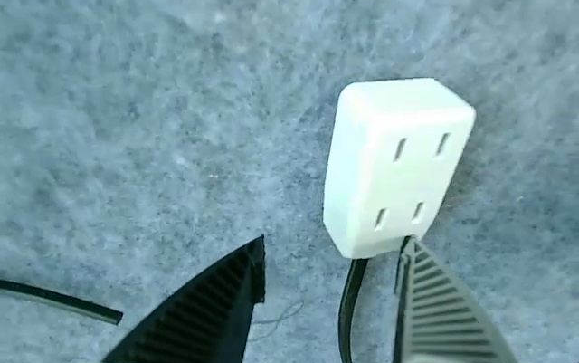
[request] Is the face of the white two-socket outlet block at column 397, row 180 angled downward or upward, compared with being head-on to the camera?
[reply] downward
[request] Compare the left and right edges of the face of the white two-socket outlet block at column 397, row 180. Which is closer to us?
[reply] the left edge
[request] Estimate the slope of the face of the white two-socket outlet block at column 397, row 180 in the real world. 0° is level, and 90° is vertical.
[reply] 14°
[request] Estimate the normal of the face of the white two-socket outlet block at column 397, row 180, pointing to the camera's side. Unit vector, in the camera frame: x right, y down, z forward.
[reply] (0.25, 0.62, -0.75)
